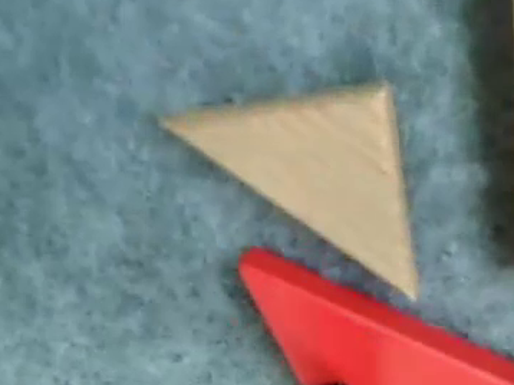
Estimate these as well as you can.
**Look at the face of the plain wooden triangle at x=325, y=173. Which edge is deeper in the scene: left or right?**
left

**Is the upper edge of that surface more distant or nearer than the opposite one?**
nearer

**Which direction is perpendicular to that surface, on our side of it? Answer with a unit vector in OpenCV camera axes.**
(-0.28, 0.35, -0.89)

